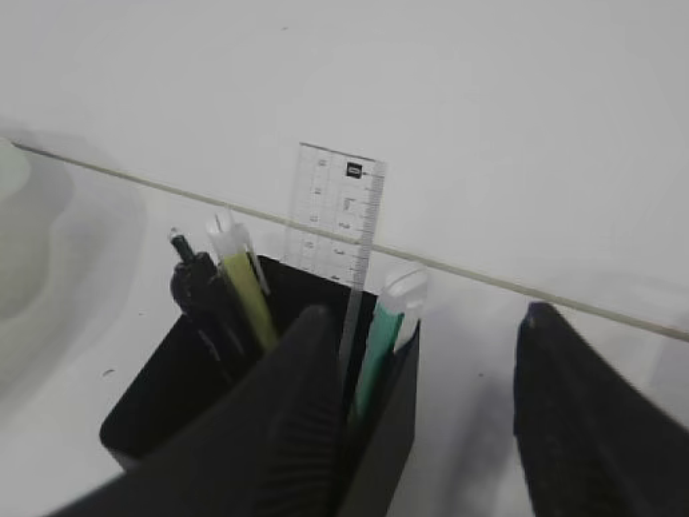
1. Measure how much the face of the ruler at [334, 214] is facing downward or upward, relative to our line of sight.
down by 24°
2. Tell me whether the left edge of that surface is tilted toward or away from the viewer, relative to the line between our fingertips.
away
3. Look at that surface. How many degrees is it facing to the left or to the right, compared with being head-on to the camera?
left by 16°
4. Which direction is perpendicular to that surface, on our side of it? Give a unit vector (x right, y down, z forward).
x=-0.24, y=0.45, z=-0.86
